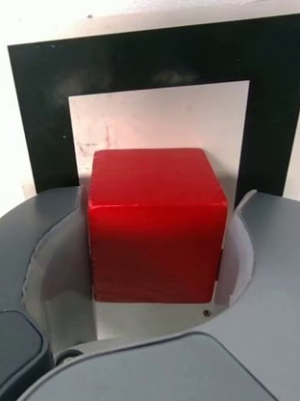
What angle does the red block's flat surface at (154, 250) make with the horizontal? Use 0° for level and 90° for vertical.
6 degrees

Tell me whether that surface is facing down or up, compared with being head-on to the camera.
down

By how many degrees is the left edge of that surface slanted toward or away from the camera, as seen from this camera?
toward by 3 degrees

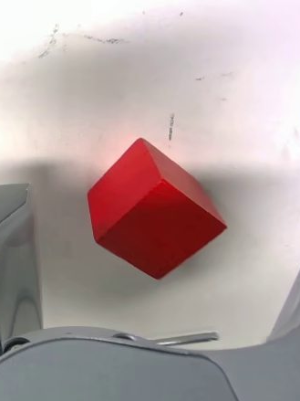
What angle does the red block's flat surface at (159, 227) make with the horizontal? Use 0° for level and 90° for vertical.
2 degrees

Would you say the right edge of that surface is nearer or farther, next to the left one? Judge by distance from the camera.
farther

